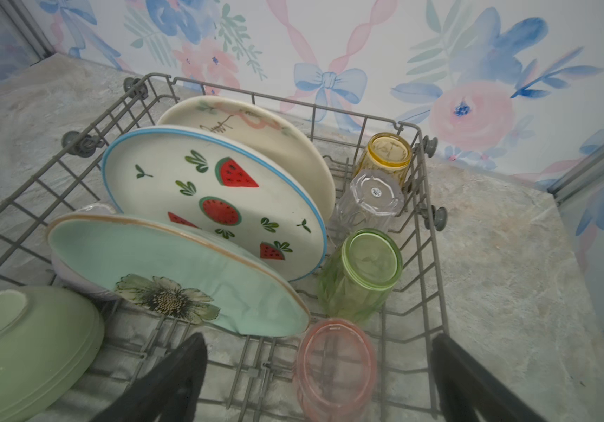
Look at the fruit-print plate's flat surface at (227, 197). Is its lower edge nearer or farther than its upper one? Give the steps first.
Normal (right, down, forward): (-0.23, 0.73, -0.64)
Result: farther
